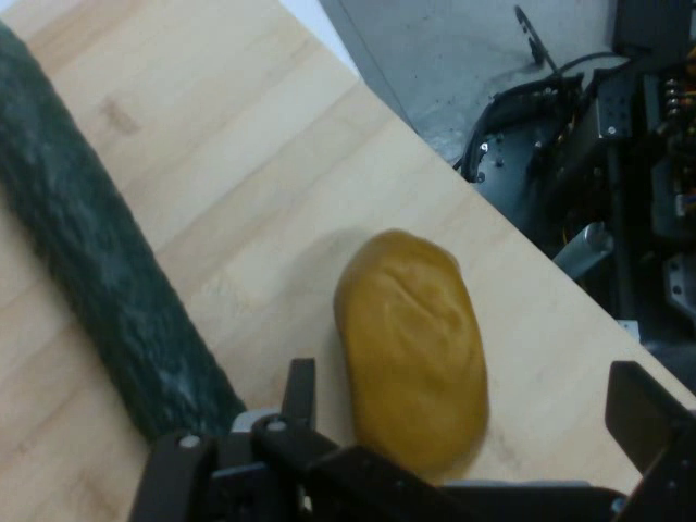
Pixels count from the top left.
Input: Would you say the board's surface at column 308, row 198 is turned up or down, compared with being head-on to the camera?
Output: Up.
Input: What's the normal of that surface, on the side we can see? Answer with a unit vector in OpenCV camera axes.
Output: x=0.04, y=-0.25, z=-0.97
